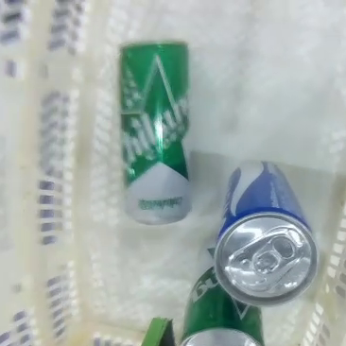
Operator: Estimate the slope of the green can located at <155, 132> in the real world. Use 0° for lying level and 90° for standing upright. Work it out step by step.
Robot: Ends: upper <160, 41>; lower <154, 223>
Axis, lower to upper (right, down, forward): x=0.01, y=-0.98, z=-0.22
Up: x=-0.21, y=0.22, z=-0.95
Result: 0°
